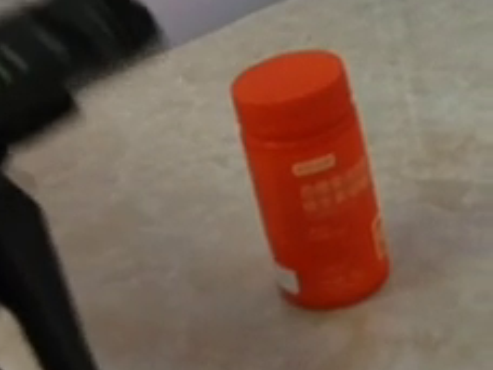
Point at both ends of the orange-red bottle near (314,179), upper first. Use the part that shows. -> (287,53) and (339,307)
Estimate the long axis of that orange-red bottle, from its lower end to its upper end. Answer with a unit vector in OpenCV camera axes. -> x=-0.20, y=-0.88, z=-0.43
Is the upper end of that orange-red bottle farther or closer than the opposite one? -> closer
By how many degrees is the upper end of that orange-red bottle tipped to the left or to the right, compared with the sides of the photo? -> to the left by 12 degrees
